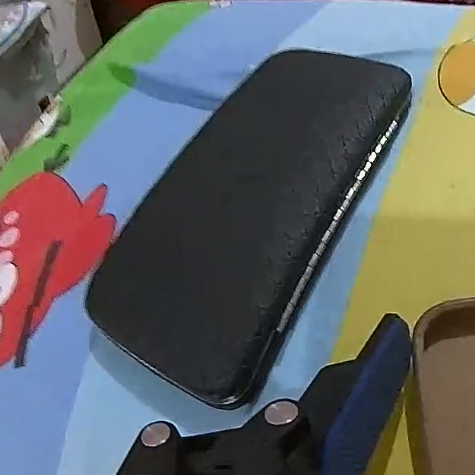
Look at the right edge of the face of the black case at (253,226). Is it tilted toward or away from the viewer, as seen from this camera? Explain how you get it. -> Normal (right, down, forward): [-0.34, -0.56, -0.76]
Result: toward the viewer
